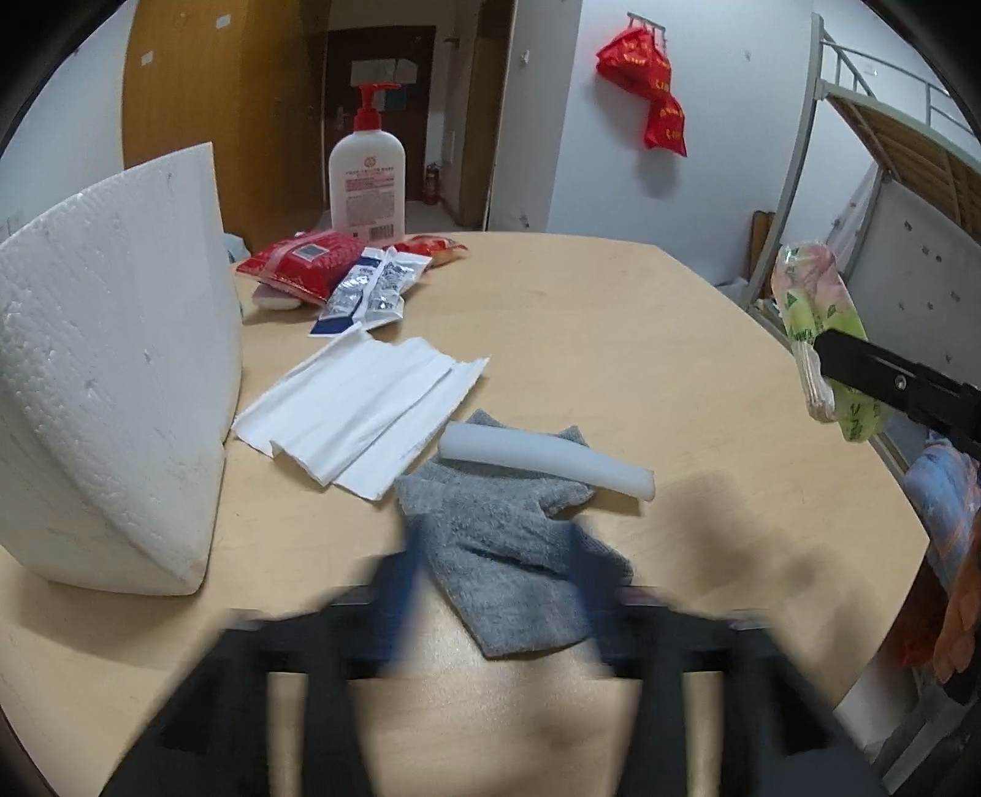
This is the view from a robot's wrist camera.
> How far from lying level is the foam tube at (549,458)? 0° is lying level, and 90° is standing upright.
1°
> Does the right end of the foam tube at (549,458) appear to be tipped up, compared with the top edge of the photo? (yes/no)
no
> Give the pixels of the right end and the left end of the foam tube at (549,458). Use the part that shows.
(657,483) and (441,433)
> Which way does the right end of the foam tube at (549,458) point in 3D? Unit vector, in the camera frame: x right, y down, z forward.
x=0.97, y=0.22, z=-0.13
